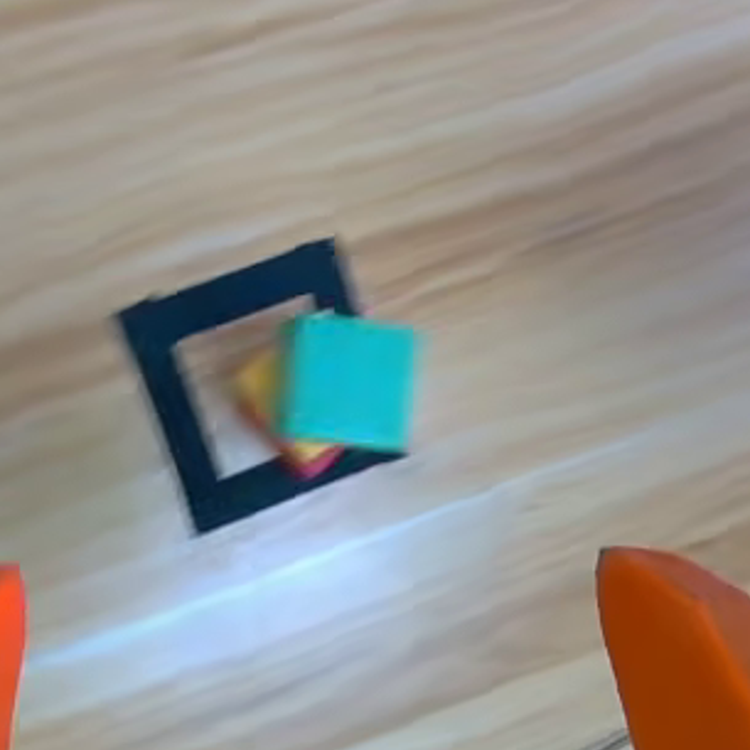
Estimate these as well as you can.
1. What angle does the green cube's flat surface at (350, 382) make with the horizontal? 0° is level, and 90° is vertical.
8 degrees
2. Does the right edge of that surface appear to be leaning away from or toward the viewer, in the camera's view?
away
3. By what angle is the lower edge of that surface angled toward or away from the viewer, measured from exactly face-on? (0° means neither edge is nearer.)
toward by 1 degree
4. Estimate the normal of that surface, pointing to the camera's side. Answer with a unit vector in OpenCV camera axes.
[0.39, -0.03, -0.92]
